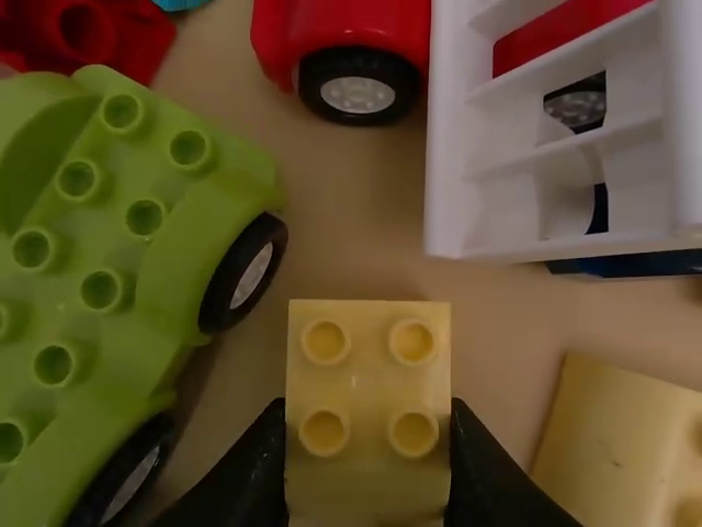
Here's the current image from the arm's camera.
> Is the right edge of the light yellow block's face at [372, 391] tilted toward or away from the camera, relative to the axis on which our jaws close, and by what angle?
toward the camera by 2 degrees
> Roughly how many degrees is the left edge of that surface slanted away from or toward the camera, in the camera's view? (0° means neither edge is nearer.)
0 degrees
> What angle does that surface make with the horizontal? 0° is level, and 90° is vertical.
2 degrees
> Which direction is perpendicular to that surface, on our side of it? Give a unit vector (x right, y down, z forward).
(-0.05, -0.11, -0.99)
